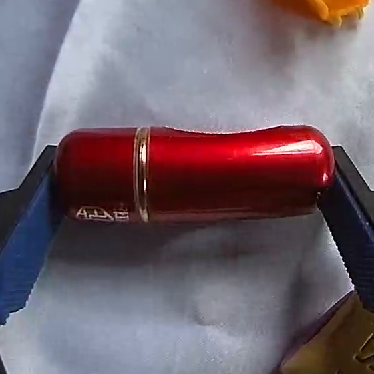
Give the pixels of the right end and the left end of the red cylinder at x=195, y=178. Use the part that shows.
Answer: x=334, y=165 and x=54, y=181
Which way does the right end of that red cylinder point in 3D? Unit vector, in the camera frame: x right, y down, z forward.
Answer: [1.00, -0.05, -0.02]
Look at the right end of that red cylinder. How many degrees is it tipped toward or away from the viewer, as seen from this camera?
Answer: 0°
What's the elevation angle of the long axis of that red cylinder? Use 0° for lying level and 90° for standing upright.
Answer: 0°
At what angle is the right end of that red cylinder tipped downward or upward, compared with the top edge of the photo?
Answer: Upward by 3°
